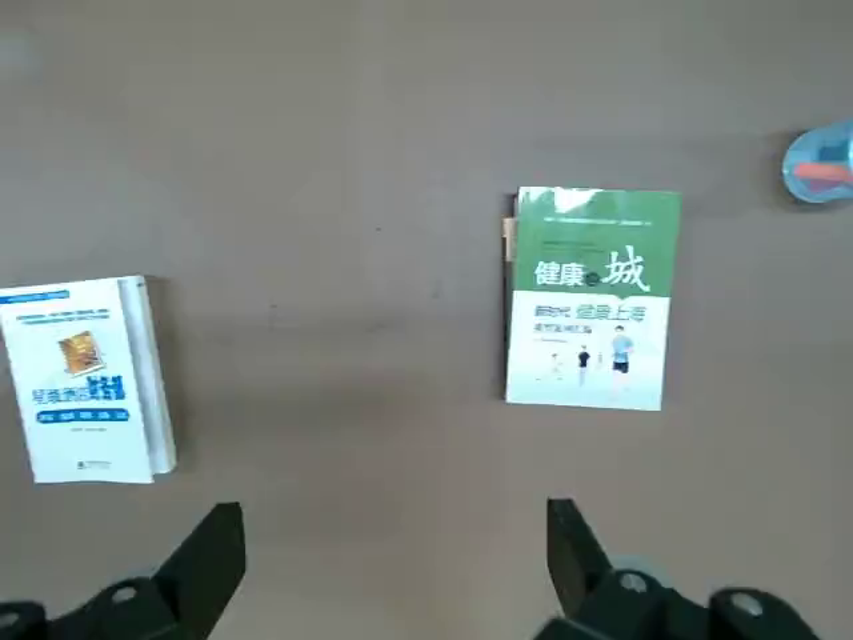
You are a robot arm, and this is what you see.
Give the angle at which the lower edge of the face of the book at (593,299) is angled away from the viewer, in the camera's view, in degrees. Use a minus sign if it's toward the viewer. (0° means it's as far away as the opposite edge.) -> 4
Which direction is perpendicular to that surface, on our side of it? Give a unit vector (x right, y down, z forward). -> x=-0.04, y=0.11, z=-0.99
